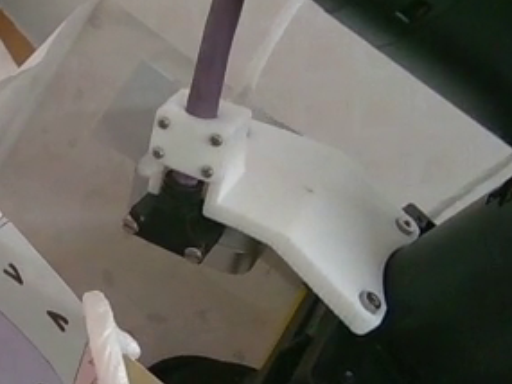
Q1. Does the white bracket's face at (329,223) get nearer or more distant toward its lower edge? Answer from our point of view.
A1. nearer

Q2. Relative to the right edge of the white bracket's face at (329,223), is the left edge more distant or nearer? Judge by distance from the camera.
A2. nearer

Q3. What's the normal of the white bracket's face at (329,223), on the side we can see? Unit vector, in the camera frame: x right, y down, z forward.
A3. [0.58, -0.63, -0.52]

